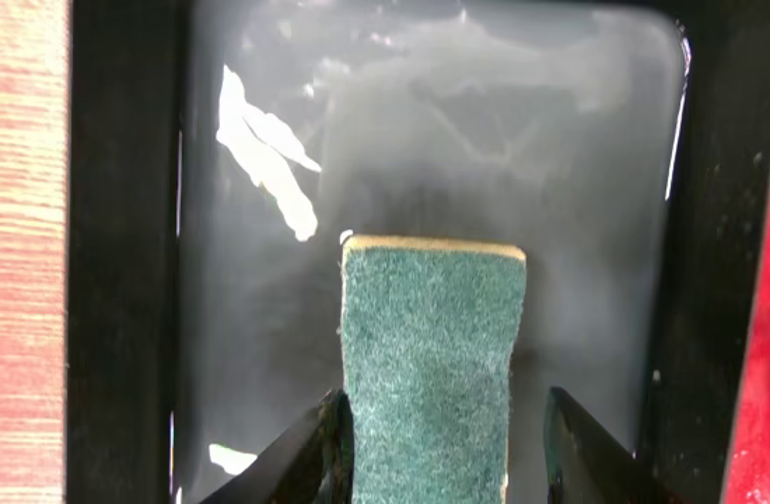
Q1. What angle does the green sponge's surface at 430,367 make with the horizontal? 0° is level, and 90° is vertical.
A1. 3 deg.

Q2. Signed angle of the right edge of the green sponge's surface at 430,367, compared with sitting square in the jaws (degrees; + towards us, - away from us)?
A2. -2

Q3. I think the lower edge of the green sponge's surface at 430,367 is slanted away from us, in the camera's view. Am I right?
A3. Yep.

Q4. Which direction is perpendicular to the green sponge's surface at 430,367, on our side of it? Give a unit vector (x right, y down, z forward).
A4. [-0.10, 0.12, -0.99]

